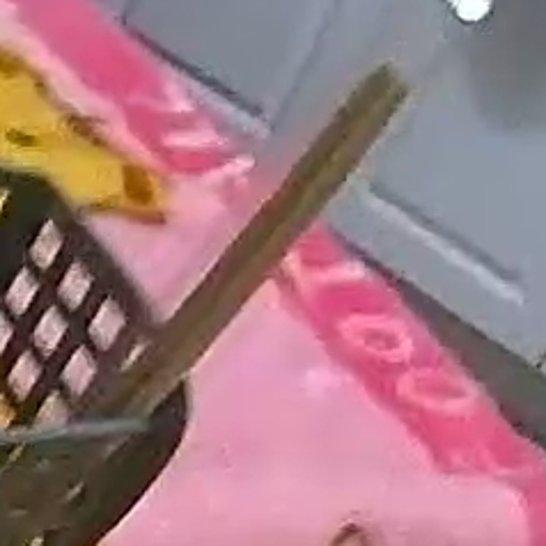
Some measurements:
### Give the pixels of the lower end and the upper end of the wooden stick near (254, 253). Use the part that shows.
(102, 430) and (397, 69)

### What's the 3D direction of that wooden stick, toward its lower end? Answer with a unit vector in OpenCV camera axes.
[-0.62, 0.72, 0.31]

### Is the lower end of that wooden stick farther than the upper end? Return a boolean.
True

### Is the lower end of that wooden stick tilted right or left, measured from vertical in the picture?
Left

